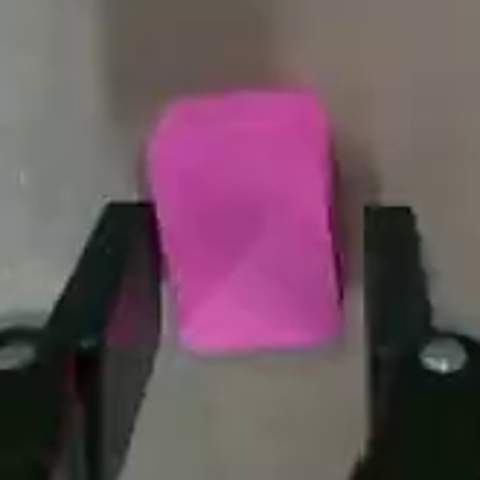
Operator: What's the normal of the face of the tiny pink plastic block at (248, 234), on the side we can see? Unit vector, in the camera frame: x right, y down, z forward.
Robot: x=-0.10, y=0.43, z=-0.90
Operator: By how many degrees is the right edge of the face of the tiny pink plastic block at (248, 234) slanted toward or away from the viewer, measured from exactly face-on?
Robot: Toward the viewer by 6°.
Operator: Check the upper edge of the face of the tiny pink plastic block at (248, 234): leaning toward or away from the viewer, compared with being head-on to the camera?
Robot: Toward the viewer.
